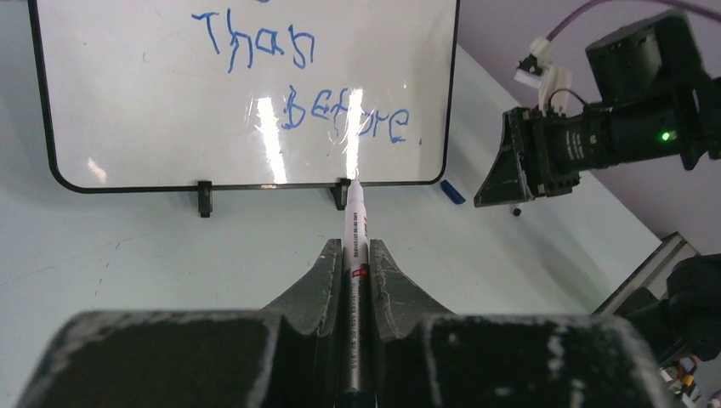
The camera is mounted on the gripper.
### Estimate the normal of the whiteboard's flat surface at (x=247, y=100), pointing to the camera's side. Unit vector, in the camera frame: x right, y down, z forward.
[0.38, 0.18, -0.90]

